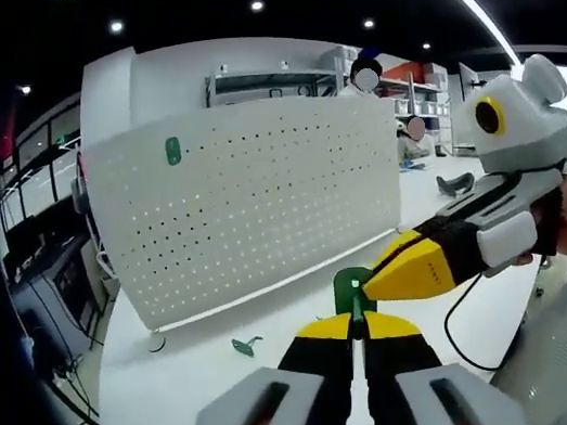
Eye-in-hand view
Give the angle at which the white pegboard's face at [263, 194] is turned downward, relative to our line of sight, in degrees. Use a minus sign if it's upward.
9

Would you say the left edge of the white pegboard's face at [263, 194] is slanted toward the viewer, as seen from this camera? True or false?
true

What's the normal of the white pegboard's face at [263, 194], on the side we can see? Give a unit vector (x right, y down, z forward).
(0.38, 0.21, -0.90)

